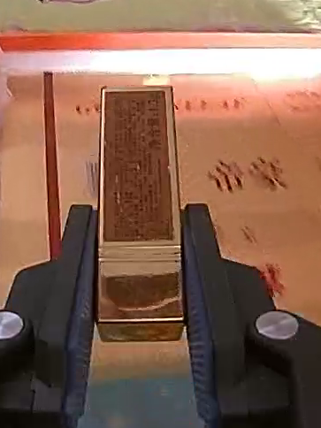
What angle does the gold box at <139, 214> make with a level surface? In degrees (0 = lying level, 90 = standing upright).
15°
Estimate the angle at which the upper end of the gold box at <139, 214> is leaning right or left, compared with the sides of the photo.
0°
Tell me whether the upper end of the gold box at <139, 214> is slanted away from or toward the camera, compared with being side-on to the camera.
away
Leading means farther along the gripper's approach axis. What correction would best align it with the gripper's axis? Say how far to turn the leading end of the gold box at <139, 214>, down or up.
turn it 37° down
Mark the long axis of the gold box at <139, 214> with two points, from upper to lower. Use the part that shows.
<138, 87> and <140, 341>
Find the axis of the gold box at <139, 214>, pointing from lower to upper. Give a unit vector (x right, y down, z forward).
(-0.02, -0.92, 0.39)
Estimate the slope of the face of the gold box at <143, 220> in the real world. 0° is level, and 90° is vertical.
16°
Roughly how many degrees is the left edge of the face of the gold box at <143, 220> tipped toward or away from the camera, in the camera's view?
2° toward
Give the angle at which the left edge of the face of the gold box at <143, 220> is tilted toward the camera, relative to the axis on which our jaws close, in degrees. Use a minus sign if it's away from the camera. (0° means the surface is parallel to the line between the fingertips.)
1
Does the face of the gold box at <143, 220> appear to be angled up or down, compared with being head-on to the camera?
up
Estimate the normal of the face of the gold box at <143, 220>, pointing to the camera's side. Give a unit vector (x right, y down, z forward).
(0.06, -0.40, -0.92)
